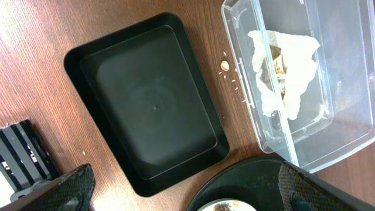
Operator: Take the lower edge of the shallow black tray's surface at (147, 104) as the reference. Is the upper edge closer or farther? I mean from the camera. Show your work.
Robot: Normal (right, down, forward): x=0.20, y=0.17, z=-0.96
Result: Closer.
